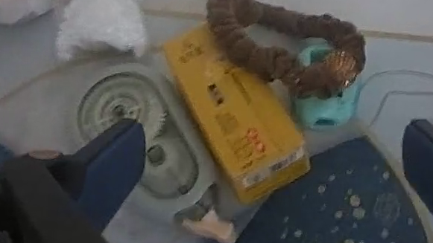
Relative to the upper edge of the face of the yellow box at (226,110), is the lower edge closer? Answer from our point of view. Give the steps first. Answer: Normal (right, down, forward): (-0.22, -0.41, -0.88)
Result: Yep.
